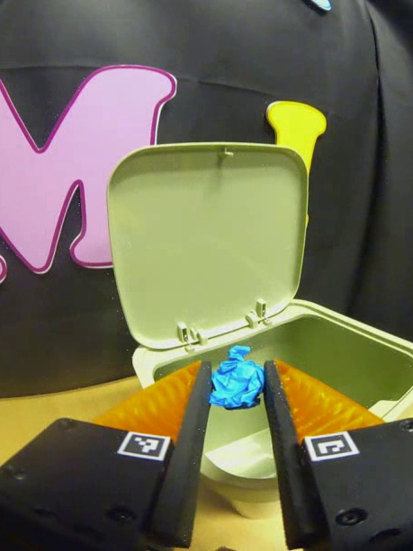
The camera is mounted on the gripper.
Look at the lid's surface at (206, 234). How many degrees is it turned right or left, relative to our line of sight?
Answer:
29° right.
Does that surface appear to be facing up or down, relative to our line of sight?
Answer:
Down.
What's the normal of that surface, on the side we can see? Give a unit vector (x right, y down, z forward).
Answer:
x=0.47, y=0.34, z=-0.81
